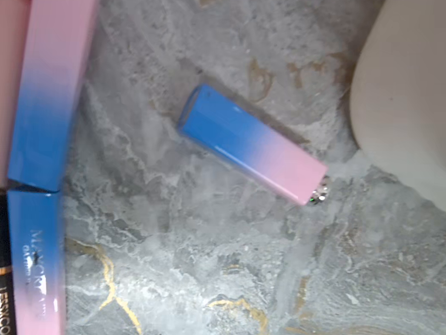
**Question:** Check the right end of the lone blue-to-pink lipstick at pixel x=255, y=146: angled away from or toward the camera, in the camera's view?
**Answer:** away from the camera

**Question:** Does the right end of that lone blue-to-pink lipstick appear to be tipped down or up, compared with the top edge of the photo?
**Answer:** down

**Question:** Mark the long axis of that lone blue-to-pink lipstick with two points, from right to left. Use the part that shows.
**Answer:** x=327, y=194 and x=187, y=101

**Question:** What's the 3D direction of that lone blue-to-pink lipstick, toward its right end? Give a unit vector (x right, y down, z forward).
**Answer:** (0.81, 0.47, 0.34)

